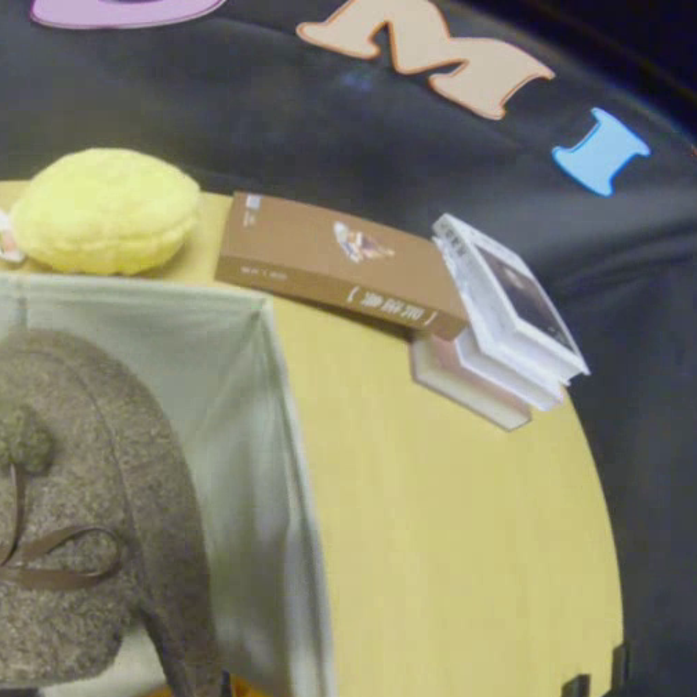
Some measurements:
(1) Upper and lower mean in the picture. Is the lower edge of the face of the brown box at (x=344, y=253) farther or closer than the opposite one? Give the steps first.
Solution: Normal (right, down, forward): [0.39, -0.62, -0.68]
Result: Closer.
